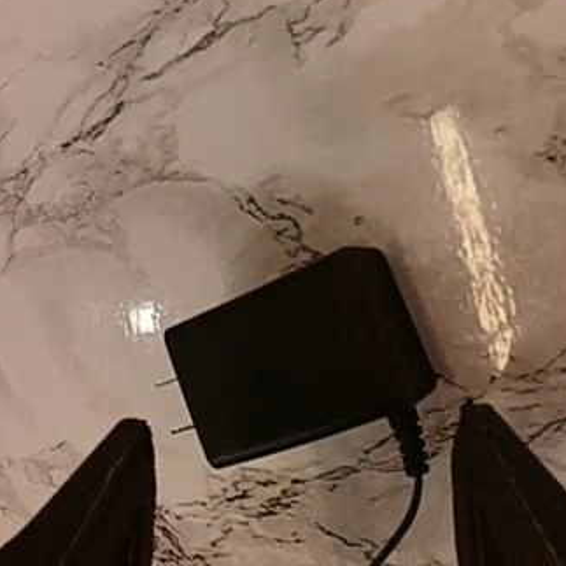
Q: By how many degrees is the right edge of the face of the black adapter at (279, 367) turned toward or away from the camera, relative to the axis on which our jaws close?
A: toward the camera by 28 degrees
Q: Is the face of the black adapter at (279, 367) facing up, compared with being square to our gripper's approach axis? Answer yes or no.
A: yes
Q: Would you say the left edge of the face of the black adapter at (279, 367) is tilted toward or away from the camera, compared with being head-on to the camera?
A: away from the camera
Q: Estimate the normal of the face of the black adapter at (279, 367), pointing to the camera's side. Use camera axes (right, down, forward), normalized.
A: [-0.48, 0.06, -0.88]
